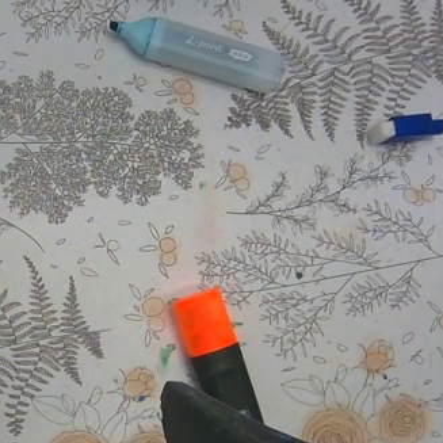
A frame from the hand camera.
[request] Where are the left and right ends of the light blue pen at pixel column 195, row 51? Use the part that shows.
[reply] column 110, row 24 and column 285, row 78
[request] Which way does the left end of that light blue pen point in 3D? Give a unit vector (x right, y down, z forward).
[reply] x=-0.90, y=-0.32, z=-0.28
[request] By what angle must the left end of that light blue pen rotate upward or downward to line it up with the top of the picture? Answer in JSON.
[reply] {"turn": "down", "degrees": 17}
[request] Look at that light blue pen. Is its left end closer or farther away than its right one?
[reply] Closer.
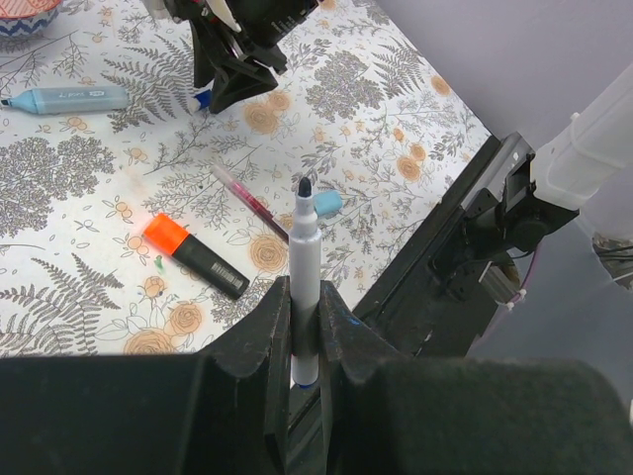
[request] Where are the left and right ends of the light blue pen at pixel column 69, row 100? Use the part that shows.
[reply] column 0, row 102 and column 128, row 98
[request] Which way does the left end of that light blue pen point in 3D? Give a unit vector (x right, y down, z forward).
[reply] x=-0.81, y=0.22, z=-0.54
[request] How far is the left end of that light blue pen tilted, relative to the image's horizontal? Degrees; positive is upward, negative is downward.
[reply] -2
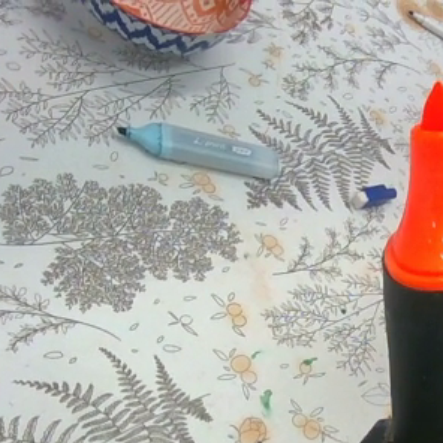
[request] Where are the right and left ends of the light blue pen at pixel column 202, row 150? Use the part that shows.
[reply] column 279, row 168 and column 117, row 130
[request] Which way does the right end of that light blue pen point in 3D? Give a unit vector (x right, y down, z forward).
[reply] x=0.96, y=0.14, z=0.24
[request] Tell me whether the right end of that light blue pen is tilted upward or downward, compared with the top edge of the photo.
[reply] Down.
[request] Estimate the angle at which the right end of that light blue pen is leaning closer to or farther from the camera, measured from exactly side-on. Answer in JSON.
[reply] {"direction": "farther", "degrees": 12}
